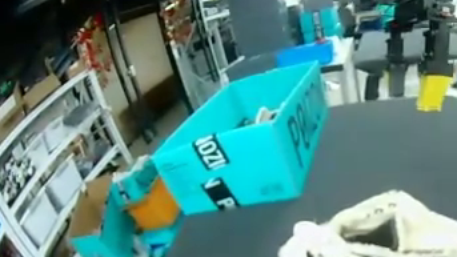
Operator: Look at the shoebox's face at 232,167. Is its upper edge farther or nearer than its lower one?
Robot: nearer
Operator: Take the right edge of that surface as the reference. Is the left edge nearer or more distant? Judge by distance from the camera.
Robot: more distant
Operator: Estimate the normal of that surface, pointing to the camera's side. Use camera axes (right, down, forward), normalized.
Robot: x=-0.38, y=0.45, z=-0.81
